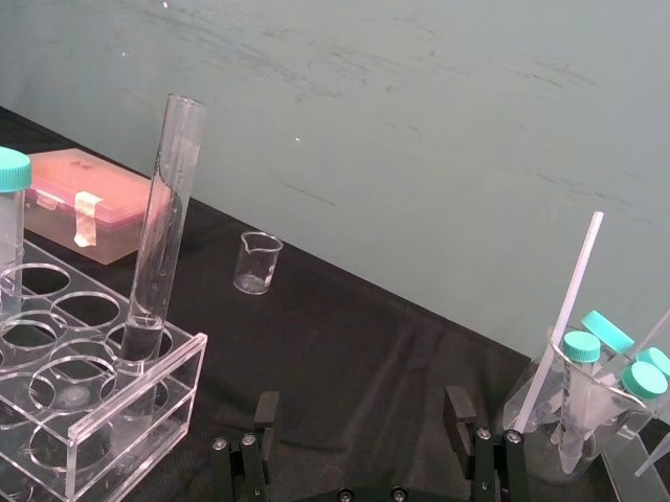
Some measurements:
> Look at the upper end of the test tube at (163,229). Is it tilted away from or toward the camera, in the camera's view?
Toward
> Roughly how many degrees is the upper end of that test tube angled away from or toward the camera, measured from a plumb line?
Away by 13 degrees
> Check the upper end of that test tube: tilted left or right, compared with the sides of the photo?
Right
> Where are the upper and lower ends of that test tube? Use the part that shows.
(188,98) and (139,361)
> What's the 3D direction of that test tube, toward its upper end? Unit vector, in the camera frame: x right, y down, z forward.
x=0.28, y=-0.94, z=-0.22
